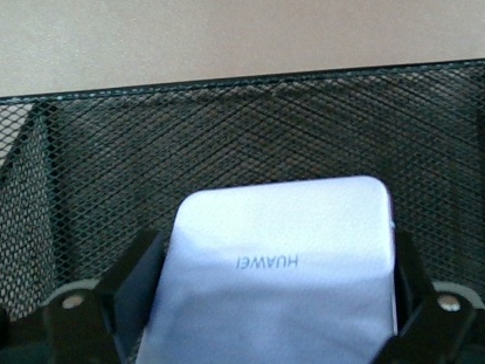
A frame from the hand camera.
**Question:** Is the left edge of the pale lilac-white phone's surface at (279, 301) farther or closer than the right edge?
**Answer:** farther

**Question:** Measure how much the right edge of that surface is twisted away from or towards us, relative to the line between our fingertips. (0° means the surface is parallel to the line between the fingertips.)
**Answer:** 6° towards

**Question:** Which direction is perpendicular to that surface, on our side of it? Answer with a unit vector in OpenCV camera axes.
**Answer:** (-0.24, -0.14, -0.96)

